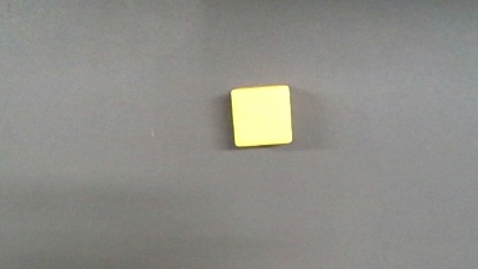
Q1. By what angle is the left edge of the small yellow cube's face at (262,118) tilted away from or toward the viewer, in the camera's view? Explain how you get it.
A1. Normal (right, down, forward): (0.00, 0.06, -1.00)
Result: 2 degrees toward

